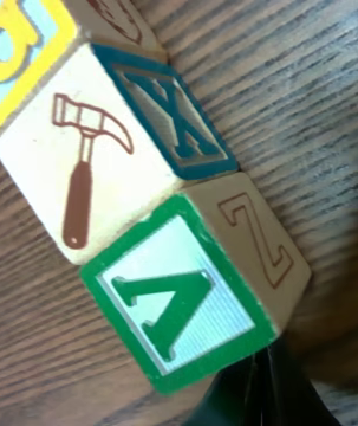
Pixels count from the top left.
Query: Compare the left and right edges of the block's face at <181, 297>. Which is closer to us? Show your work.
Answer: Normal (right, down, forward): x=-0.45, y=0.19, z=-0.87
Result: Right
